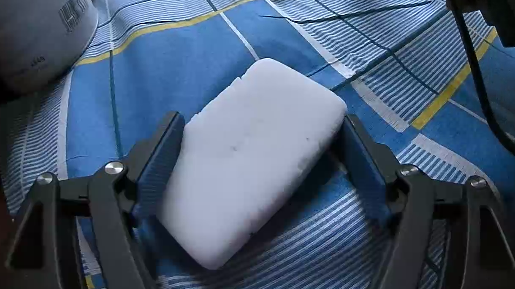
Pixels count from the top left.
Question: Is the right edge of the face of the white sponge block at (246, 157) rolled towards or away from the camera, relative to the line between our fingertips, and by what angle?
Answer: Towards by 5 degrees.

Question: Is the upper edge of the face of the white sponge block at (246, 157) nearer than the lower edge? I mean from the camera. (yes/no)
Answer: No.

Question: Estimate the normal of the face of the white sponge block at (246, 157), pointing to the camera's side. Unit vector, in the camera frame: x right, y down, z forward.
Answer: (-0.08, -0.40, -0.92)

